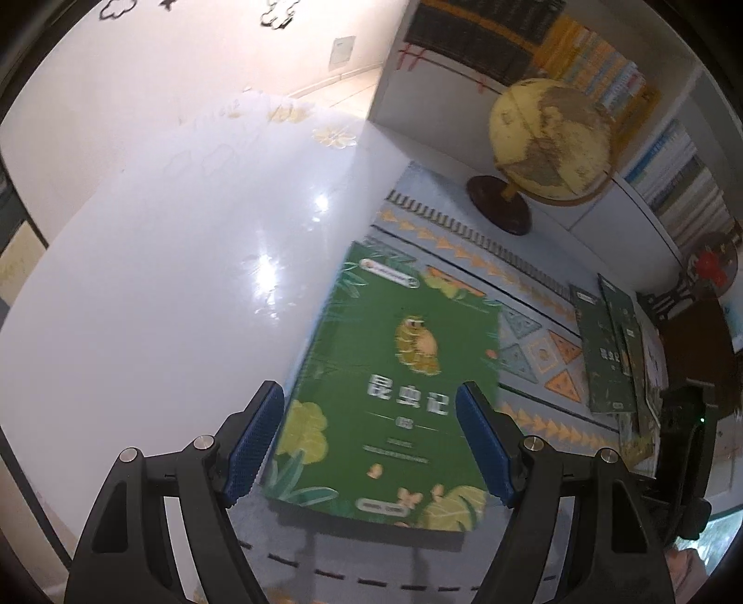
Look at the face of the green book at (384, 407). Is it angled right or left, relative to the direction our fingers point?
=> right
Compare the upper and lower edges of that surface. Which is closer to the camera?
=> the lower edge
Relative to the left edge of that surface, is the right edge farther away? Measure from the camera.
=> yes
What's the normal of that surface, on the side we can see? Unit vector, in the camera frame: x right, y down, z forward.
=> x=0.27, y=-0.48, z=-0.84
